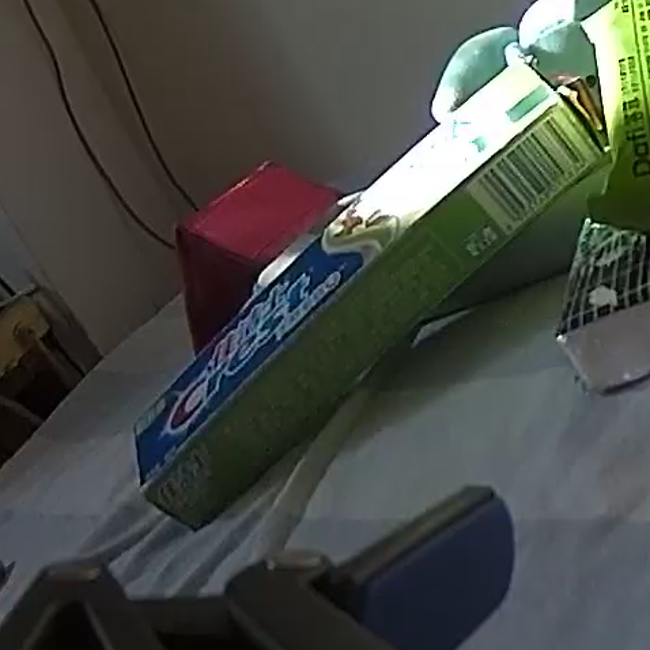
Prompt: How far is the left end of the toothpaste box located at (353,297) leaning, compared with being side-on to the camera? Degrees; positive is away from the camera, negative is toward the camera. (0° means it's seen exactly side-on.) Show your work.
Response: Ends: left (151,503); right (569,102)
Axis, right to left (right, down, forward): (-0.71, 0.66, 0.25)
Result: 14

